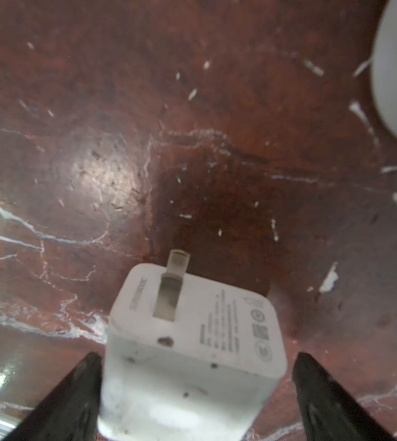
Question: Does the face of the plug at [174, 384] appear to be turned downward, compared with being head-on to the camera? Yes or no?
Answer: Yes

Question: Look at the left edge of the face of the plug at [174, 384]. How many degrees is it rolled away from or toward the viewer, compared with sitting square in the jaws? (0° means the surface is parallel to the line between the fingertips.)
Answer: Away by 4 deg

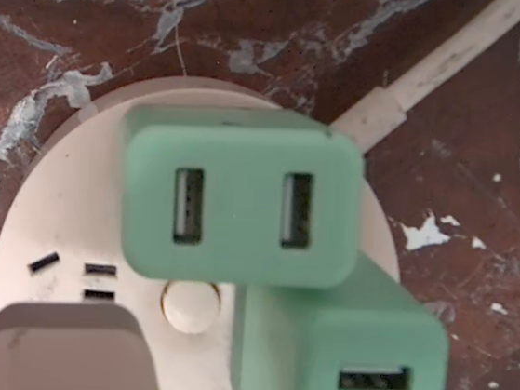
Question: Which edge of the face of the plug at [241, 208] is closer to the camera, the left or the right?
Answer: Left

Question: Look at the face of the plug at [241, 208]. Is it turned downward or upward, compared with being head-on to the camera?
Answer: Down

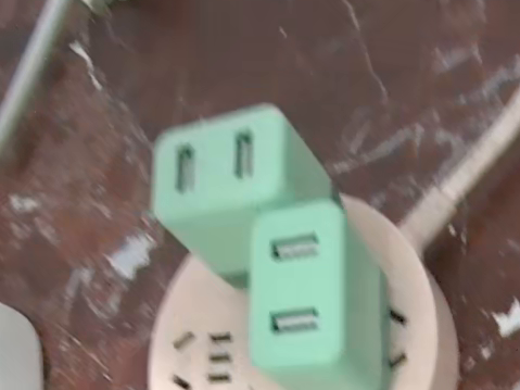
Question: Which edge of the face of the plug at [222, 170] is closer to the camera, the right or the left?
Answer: Right

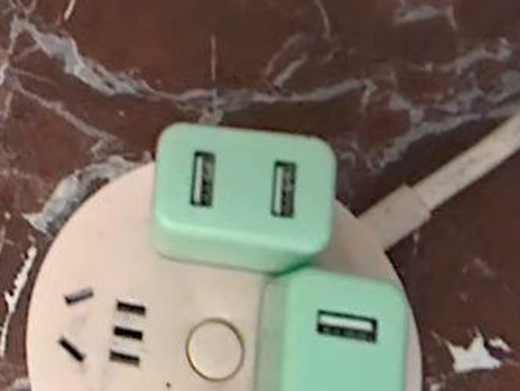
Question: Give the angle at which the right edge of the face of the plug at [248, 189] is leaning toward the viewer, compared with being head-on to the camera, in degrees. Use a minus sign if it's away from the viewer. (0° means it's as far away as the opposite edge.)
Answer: -5

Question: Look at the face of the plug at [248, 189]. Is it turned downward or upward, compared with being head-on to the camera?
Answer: Up

